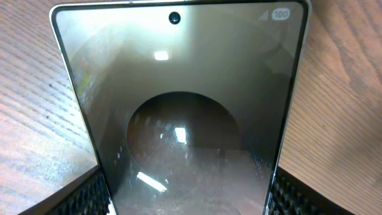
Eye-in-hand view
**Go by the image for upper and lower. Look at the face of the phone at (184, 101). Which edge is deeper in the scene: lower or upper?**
Lower

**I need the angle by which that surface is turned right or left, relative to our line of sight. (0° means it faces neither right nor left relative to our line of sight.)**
3° left

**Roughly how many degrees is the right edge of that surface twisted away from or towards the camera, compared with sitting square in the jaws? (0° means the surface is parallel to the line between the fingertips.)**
1° towards

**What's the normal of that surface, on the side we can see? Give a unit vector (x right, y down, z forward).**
[-0.02, 0.40, -0.92]

